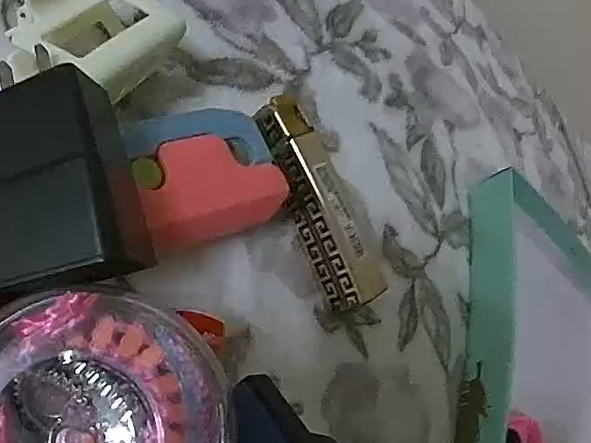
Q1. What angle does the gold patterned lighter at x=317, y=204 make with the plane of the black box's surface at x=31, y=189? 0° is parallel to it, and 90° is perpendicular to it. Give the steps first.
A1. Ends: upper x=270, y=99; lower x=356, y=311
Axis, lower to upper (right, down, forward): (-0.38, -0.92, -0.01)
Other normal: (-0.05, -0.21, -0.98)
Result: 13°

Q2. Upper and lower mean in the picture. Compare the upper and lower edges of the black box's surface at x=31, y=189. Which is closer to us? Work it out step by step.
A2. Normal (right, down, forward): (-0.05, -0.21, -0.98)
Result: Lower

